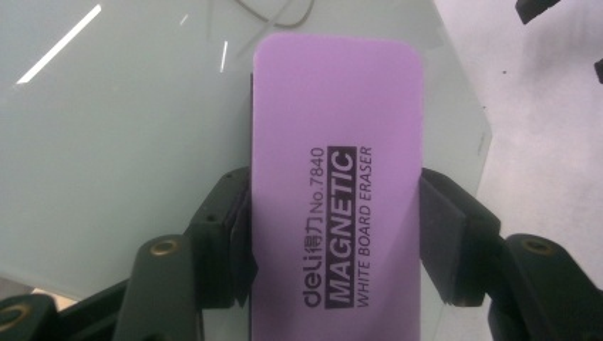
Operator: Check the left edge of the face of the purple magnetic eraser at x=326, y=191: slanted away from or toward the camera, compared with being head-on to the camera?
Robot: toward
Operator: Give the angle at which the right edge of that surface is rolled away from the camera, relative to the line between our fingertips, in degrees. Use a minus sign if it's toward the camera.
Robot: 6
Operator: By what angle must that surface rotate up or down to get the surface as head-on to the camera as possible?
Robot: turn it 2 degrees down
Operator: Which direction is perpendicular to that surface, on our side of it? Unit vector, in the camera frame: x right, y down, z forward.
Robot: x=0.10, y=-0.10, z=-0.99
